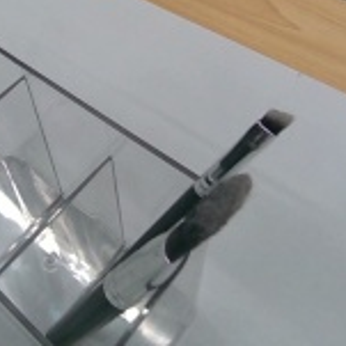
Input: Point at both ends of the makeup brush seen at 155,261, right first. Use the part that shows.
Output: 252,181 and 52,345
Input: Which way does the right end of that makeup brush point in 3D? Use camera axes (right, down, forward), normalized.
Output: x=0.47, y=-0.48, z=-0.74
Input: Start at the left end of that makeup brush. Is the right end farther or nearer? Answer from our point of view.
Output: Nearer.
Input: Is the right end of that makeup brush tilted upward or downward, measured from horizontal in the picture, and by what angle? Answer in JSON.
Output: {"direction": "up", "degrees": 39}
